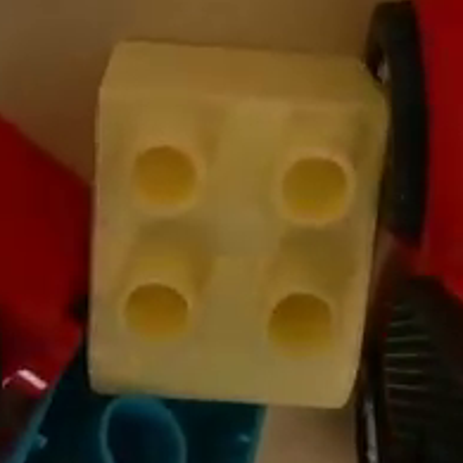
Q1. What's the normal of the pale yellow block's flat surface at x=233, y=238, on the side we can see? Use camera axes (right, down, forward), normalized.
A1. (-0.02, 0.46, -0.89)

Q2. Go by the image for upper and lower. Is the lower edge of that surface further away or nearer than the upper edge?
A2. Further away

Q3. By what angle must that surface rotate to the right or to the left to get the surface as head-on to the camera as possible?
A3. Turn it 1 deg right

